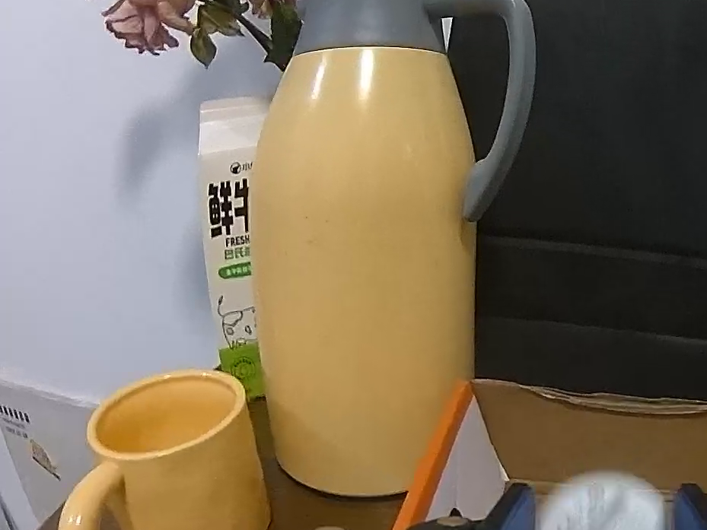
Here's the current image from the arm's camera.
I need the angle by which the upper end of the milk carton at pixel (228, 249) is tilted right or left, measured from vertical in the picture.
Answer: 4° left
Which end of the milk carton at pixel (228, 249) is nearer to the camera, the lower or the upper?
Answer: upper
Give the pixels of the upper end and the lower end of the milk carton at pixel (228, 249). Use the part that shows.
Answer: (227, 97) and (247, 401)
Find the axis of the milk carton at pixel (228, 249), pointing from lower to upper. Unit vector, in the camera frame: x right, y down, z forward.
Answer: x=-0.04, y=-0.98, z=-0.21
